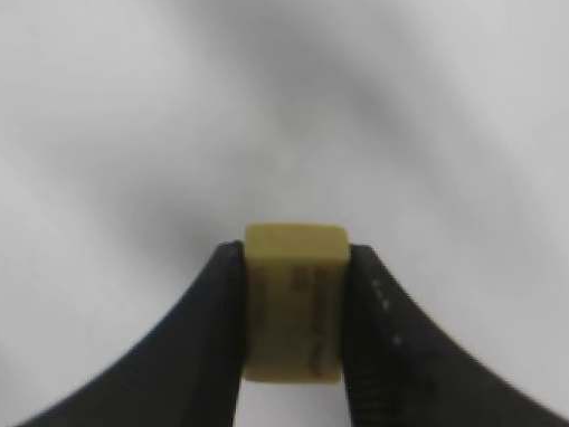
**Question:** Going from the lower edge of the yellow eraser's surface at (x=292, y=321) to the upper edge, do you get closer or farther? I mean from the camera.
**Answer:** closer

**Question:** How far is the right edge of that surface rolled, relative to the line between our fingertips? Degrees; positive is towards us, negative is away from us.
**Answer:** 1

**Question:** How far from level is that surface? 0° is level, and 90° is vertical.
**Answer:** 11°

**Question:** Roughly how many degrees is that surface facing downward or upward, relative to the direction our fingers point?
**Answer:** 1° down

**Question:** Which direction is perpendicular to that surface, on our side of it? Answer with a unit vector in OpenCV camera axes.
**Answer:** [-0.01, 0.49, -0.87]

